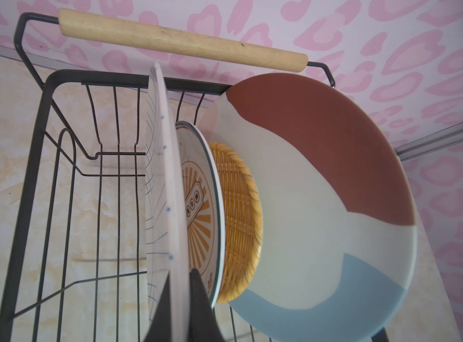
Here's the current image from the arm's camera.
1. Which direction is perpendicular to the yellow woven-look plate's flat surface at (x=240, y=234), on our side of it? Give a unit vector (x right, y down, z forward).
(-0.78, -0.14, -0.61)
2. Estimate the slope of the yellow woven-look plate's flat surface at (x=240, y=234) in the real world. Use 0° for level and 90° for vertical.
79°
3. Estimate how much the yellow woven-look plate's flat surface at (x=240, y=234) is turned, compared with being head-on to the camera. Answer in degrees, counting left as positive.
49
